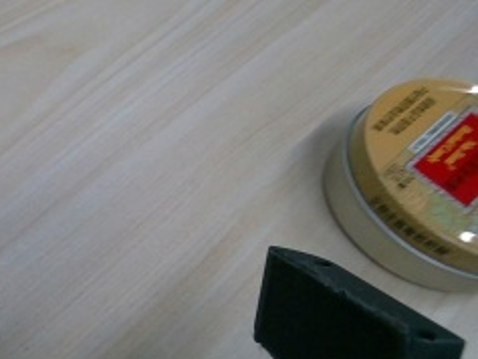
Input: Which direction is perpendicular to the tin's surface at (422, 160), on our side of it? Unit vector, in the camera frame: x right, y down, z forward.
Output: [0.37, -0.55, -0.75]
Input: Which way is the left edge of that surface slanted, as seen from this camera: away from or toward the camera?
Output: toward the camera
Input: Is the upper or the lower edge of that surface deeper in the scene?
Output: the upper edge
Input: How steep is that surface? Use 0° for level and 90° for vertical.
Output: 1 deg
